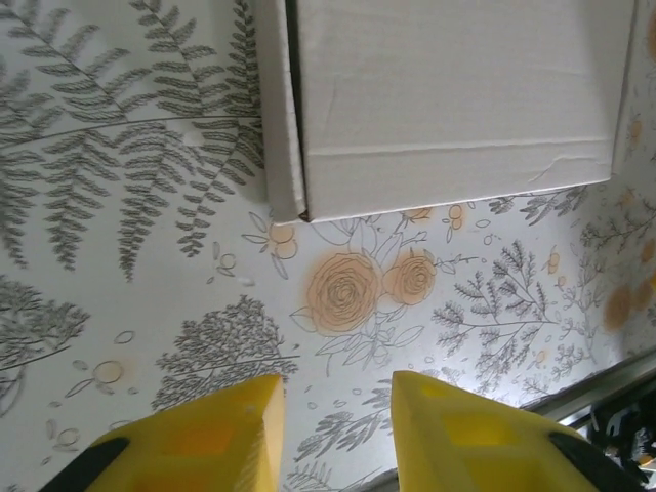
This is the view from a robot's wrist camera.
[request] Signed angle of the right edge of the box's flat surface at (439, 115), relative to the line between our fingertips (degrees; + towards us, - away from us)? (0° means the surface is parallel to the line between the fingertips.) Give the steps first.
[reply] Normal (right, down, forward): (0.48, 0.20, -0.86)
Line between the fingertips: (1.00, -0.02, -0.02)
Result: -30
